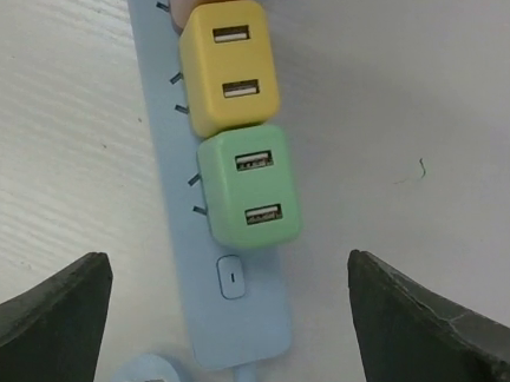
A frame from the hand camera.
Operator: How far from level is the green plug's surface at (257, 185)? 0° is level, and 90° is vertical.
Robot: 5°.
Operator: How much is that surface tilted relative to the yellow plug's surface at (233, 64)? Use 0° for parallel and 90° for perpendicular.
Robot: 2°.
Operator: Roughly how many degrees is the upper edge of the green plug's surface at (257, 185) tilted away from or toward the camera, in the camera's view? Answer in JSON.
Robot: {"direction": "toward", "degrees": 1}
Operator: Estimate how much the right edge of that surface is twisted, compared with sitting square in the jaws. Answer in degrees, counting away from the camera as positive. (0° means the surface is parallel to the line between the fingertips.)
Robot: 7
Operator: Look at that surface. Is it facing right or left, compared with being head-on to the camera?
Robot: Right.
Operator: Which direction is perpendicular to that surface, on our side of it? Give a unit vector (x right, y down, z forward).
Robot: (0.17, 0.03, -0.98)
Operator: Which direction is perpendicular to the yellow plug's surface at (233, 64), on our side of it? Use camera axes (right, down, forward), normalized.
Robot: (0.21, 0.01, -0.98)
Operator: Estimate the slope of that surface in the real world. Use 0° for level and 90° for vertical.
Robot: 7°.
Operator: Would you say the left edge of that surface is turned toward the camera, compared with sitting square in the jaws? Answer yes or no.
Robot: Yes.
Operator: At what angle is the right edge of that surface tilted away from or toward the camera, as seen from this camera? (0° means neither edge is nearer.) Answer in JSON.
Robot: {"direction": "away", "degrees": 10}
